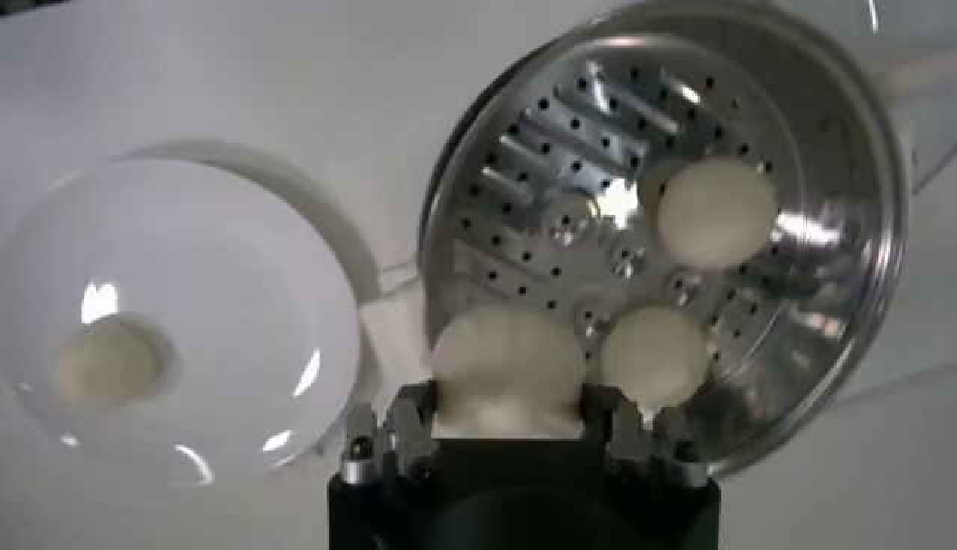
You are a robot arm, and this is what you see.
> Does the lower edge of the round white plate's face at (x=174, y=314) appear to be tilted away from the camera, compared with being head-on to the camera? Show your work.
Normal (right, down, forward): (0.12, 0.29, -0.95)
Result: Yes.
